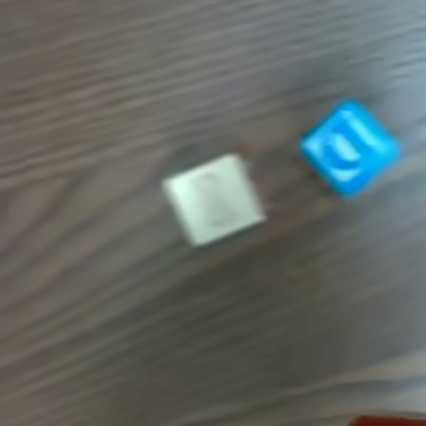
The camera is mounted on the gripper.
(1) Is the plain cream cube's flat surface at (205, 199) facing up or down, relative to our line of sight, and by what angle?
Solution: Down by 6°
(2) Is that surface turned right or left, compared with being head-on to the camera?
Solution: Left
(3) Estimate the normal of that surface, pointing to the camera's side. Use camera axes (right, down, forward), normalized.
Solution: (-0.19, 0.13, -0.97)
